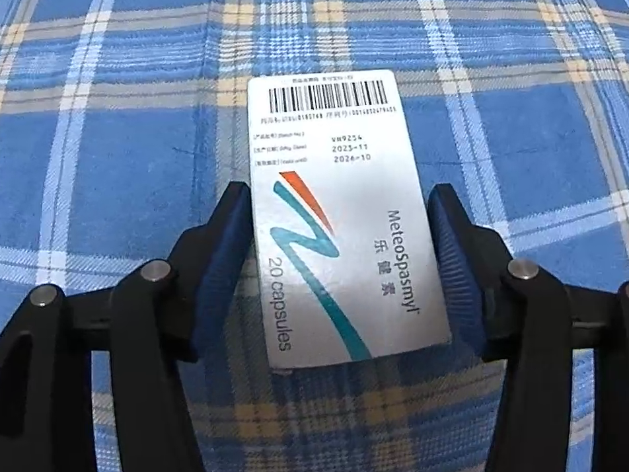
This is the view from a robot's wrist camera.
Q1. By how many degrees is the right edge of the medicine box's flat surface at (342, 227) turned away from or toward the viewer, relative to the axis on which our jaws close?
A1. 4° away from the viewer

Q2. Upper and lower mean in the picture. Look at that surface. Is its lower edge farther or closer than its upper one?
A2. closer

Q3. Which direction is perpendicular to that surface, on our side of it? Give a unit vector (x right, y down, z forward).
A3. x=0.01, y=-0.20, z=-0.98

